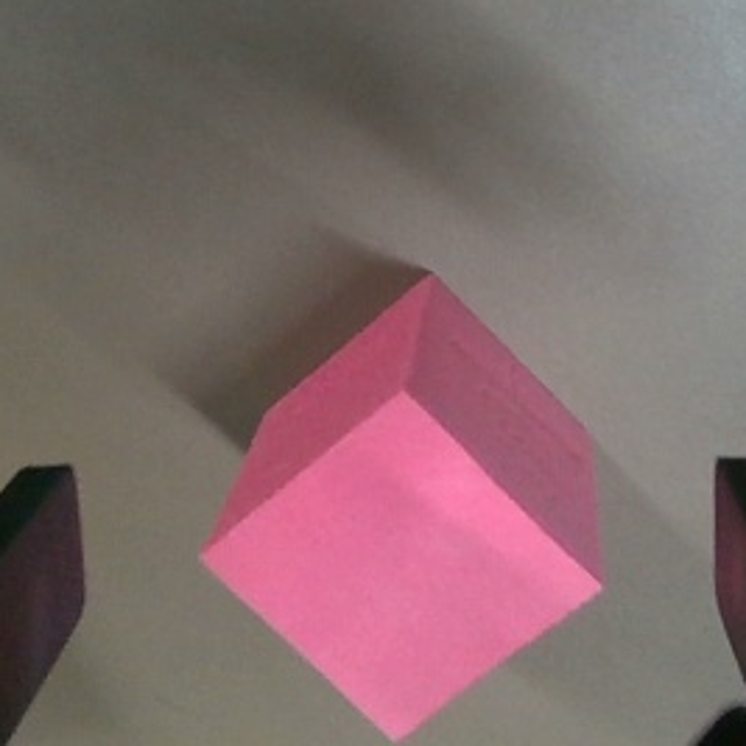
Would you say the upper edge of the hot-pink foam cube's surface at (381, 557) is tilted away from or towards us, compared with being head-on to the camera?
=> Towards us.
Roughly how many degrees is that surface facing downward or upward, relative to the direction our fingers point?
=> 4 degrees downward.
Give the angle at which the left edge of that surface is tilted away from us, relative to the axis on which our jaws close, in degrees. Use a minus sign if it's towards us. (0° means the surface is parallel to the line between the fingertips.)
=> 2
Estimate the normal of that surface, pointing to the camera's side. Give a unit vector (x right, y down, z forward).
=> (-0.11, 0.43, -0.89)
